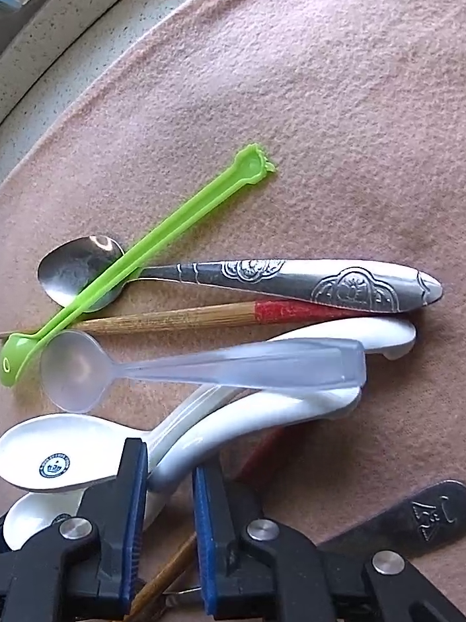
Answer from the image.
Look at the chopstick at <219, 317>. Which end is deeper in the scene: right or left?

Left.

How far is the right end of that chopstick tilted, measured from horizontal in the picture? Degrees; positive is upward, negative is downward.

4

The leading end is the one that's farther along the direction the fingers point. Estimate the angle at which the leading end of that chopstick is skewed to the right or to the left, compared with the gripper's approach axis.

49 degrees left.

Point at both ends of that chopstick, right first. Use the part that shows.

<366, 307> and <71, 329>

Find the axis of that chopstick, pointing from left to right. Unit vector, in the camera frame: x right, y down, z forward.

x=0.84, y=-0.07, z=-0.54

